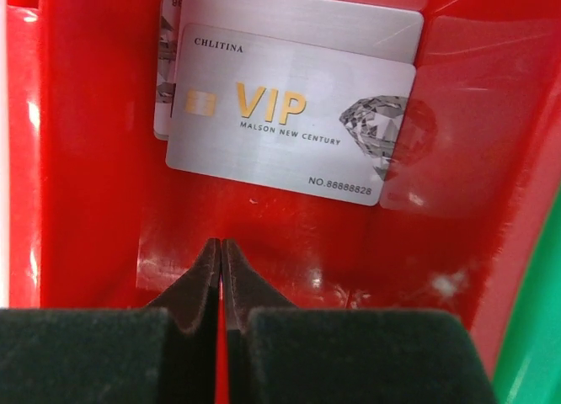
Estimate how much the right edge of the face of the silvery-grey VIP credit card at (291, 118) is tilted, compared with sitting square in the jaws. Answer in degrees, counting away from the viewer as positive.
-5
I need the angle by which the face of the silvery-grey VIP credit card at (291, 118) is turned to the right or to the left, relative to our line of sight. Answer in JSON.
{"direction": "right", "degrees": 5}
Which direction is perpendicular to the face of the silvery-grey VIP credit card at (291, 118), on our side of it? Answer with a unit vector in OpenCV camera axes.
[0.05, 0.30, -0.95]
